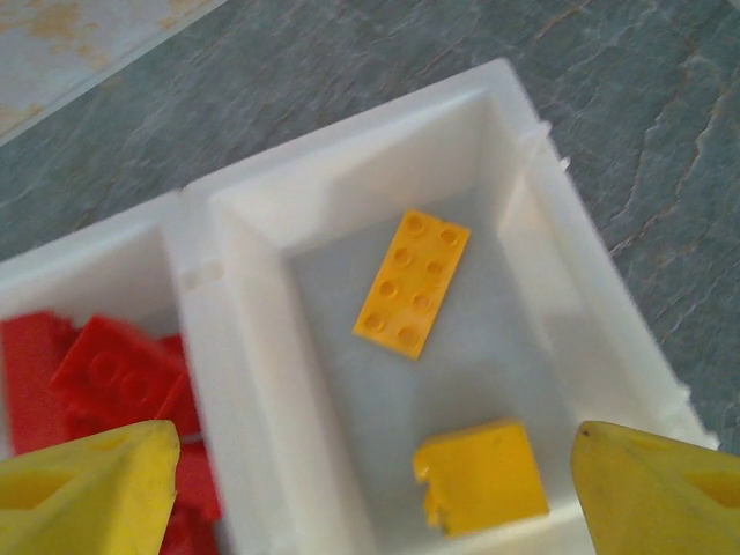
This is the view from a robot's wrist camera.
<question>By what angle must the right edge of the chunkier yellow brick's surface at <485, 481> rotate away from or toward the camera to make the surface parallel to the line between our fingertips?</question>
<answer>turn it away from the camera by 10 degrees</answer>
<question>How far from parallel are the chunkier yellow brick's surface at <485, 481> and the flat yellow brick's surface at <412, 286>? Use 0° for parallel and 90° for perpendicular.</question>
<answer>5 degrees</answer>
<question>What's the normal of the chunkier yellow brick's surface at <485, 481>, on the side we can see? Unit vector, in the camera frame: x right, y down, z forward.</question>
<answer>(-0.19, -0.26, -0.95)</answer>
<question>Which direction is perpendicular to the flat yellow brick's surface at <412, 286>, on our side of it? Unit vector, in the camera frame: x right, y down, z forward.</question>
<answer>(-0.12, -0.21, -0.97)</answer>
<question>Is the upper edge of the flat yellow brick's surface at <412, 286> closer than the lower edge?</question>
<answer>no</answer>
